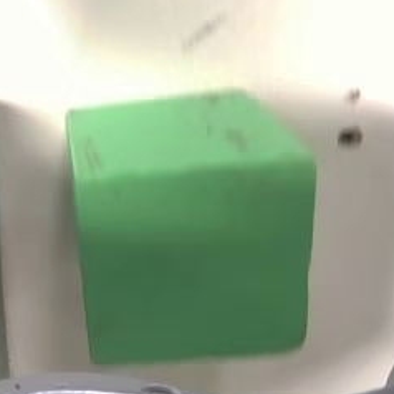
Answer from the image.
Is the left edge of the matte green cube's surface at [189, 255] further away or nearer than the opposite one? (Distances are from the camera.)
nearer
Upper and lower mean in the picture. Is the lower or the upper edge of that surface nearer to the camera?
the upper edge
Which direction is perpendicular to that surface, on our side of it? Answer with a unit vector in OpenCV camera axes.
x=0.21, y=0.37, z=-0.91
